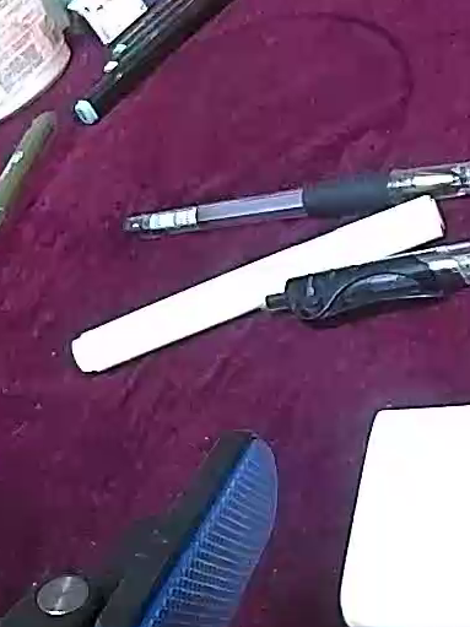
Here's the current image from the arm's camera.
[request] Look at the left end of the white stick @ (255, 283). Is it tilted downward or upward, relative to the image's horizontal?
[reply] downward
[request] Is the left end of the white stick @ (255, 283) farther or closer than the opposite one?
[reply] farther
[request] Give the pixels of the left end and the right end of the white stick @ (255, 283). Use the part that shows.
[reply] (75, 362) and (439, 206)
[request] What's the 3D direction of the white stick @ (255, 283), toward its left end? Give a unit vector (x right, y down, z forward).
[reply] x=-0.85, y=0.36, z=0.38
